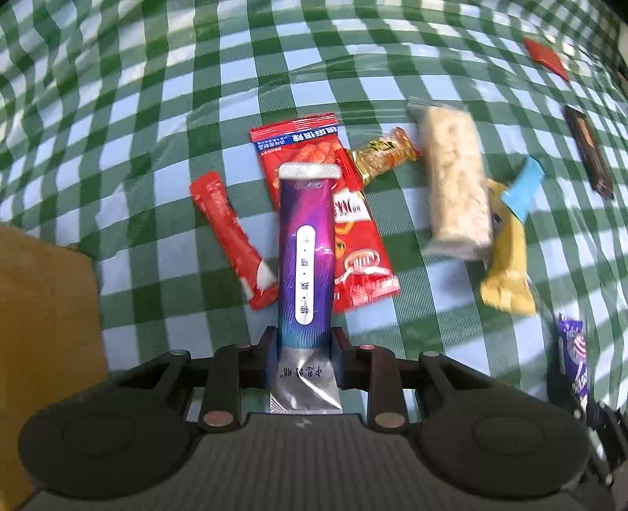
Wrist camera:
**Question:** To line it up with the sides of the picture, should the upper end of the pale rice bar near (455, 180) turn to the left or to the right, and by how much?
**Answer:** turn it 7 deg right

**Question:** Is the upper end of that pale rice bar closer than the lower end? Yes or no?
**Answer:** no

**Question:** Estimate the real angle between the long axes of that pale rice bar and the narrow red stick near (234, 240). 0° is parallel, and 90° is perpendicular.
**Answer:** 36 deg

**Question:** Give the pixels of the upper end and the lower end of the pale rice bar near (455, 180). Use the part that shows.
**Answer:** (442, 100) and (461, 261)

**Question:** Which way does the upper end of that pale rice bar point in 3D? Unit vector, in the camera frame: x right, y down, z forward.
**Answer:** x=0.06, y=-0.98, z=0.17

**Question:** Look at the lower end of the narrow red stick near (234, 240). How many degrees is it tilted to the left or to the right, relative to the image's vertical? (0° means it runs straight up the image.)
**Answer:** 30 deg right

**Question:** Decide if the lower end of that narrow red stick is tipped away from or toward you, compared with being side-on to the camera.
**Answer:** toward

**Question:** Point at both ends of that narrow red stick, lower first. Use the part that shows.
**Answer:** (271, 303) and (199, 177)

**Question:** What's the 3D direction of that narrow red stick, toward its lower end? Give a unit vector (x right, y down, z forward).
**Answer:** x=0.54, y=0.82, z=-0.20

